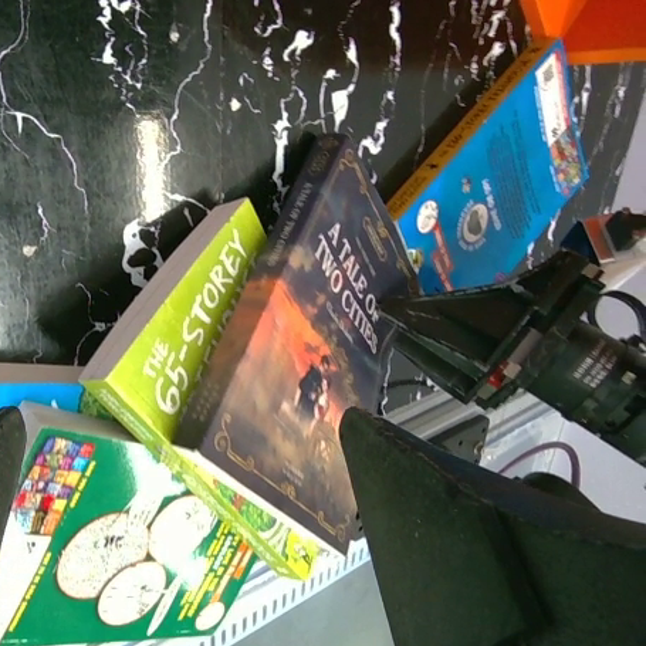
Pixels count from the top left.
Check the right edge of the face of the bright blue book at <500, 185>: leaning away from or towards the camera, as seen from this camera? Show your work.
Normal (right, down, forward): (0.69, 0.30, -0.66)
Result: away
